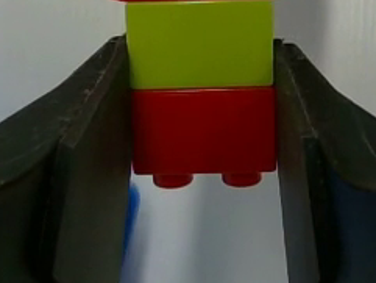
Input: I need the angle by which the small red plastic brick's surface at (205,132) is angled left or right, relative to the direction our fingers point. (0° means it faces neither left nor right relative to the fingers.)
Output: 3° right
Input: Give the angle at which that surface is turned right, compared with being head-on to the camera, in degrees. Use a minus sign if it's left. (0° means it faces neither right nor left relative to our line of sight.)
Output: -1
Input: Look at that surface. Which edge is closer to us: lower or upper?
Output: the upper edge
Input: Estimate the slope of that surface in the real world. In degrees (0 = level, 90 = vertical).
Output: 16°
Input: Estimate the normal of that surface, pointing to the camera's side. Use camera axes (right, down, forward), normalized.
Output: (-0.03, 0.37, -0.93)
